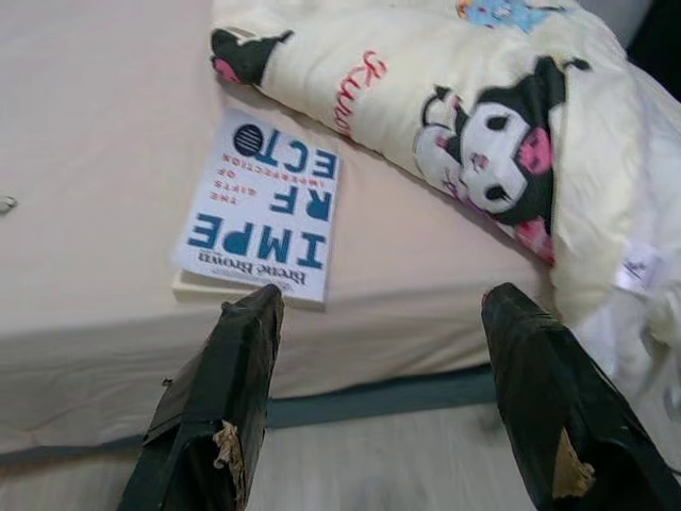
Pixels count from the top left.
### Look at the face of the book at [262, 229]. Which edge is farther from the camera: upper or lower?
Upper

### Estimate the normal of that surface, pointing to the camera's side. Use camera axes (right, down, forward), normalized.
[0.22, -0.53, -0.82]

